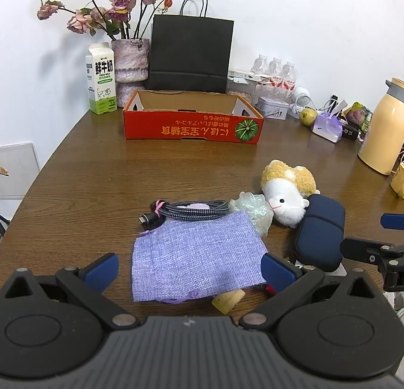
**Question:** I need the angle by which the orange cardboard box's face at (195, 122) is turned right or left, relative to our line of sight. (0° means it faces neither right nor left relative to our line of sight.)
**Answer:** Right by 7°

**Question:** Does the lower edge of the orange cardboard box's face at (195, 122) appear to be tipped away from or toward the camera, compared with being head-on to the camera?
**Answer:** Away from the camera

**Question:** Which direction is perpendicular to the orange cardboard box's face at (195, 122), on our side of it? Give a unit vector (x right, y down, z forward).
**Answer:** (0.12, 0.66, -0.74)

